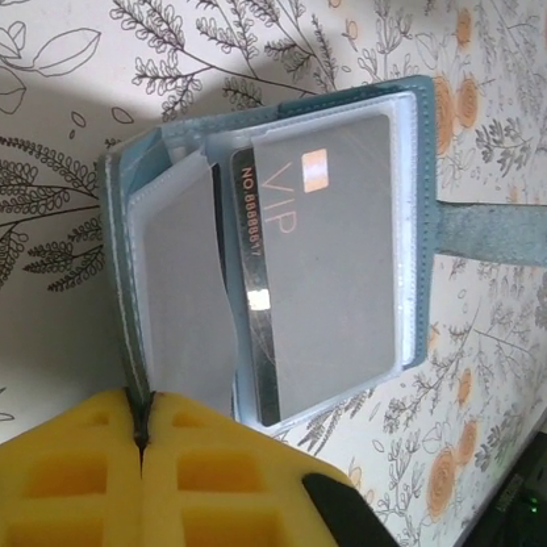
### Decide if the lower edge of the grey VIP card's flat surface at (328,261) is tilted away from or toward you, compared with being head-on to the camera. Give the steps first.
Normal (right, down, forward): x=0.61, y=0.27, z=-0.74
Result: Away.

